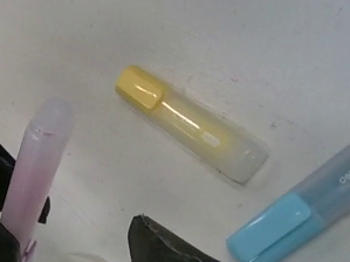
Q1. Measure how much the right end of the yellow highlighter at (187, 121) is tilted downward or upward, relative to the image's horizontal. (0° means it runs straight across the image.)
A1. Downward by 35 degrees.

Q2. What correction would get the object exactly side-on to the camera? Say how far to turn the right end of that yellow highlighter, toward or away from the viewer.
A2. Turn it away from the viewer by 32 degrees.

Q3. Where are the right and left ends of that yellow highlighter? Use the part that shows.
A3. (257, 171) and (121, 74)

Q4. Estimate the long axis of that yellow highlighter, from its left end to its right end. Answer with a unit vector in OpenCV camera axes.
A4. [0.67, 0.52, -0.52]

